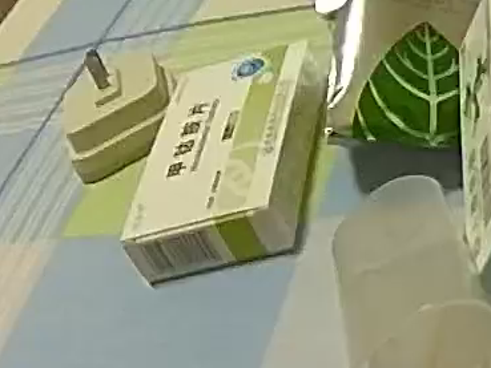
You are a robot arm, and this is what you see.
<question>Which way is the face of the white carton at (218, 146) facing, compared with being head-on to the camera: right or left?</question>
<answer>Left</answer>
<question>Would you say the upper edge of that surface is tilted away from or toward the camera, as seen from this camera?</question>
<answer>Away</answer>
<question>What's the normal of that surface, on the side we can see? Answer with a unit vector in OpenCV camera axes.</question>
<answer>x=-0.40, y=-0.73, z=-0.55</answer>
